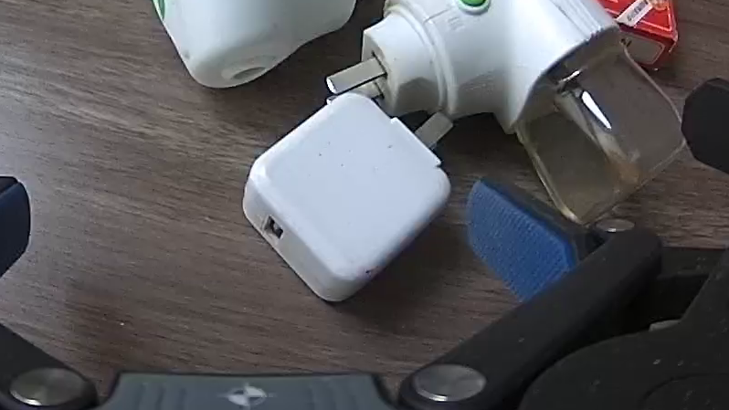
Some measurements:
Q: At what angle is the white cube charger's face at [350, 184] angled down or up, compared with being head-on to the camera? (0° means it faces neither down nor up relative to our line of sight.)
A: 19° up.
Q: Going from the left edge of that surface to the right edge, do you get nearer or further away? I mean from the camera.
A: Further away.
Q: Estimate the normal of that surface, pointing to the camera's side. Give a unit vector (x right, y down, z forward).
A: [0.22, -0.29, -0.93]
